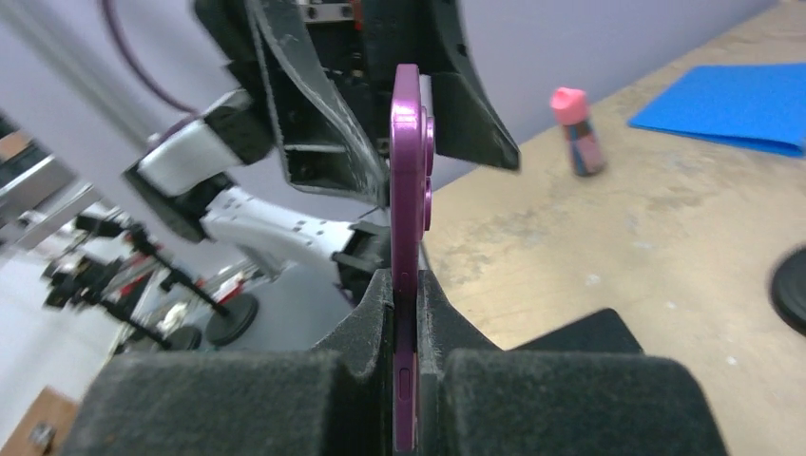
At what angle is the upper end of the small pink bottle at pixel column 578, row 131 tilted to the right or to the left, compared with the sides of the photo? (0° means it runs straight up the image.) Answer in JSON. {"direction": "left", "degrees": 17}
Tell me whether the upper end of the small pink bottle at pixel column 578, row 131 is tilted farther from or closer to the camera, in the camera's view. Closer.
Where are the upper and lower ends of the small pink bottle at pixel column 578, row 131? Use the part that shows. column 564, row 86 and column 591, row 175
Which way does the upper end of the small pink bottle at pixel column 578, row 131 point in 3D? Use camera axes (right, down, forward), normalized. (-0.48, -0.71, -0.52)
